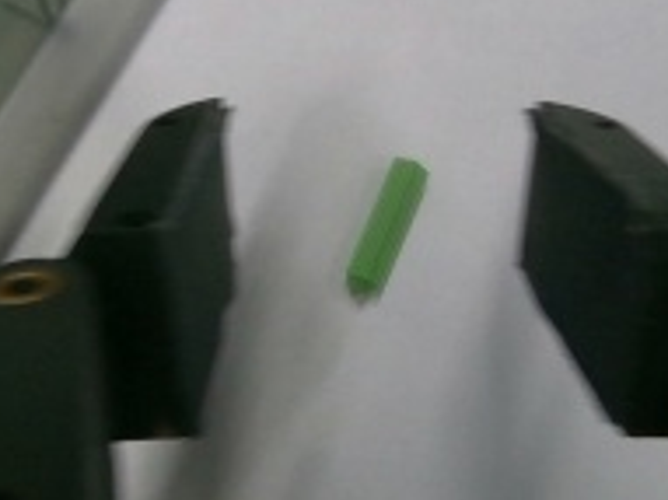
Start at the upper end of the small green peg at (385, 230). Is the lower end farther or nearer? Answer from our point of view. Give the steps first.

Ends: lower (355, 299); upper (415, 161)
Axis, upper to lower (right, down, forward): [-0.40, 0.90, -0.19]
Result: nearer

